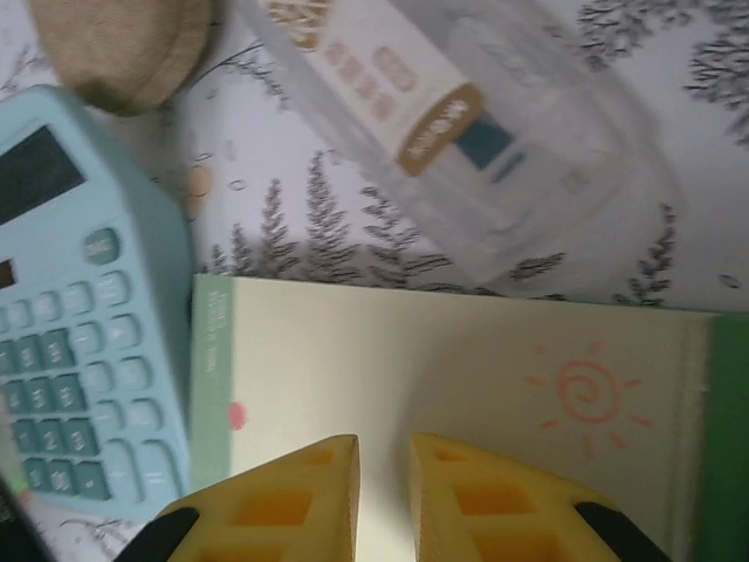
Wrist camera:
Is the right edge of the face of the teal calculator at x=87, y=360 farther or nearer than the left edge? nearer
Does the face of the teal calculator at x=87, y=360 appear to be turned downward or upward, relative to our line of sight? down
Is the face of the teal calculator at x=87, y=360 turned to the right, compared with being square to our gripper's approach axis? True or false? false
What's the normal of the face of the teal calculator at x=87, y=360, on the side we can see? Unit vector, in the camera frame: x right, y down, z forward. [-0.46, 0.15, -0.87]
